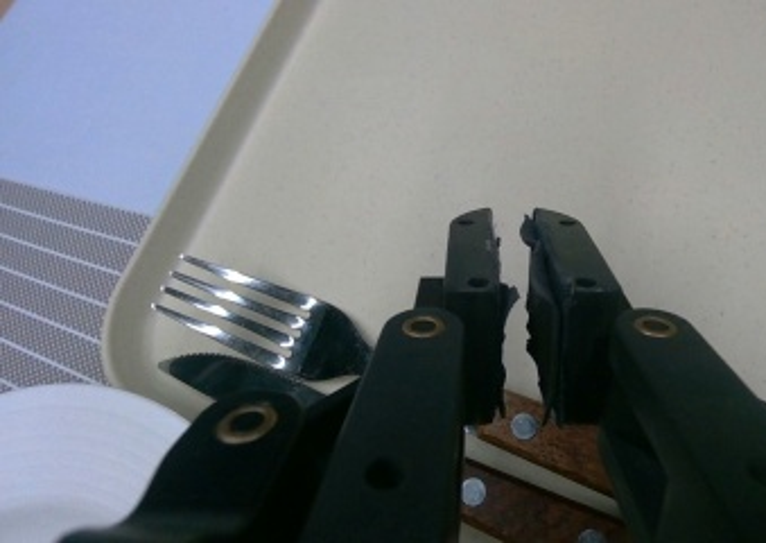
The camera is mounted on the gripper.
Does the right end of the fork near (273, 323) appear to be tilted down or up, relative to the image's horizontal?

Down.

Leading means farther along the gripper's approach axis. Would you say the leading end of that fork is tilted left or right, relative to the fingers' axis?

Left.

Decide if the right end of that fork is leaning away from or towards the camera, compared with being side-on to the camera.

Towards.

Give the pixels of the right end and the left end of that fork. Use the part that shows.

(365, 365) and (168, 276)

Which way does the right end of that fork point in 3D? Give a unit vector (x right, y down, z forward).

(0.80, 0.28, -0.54)

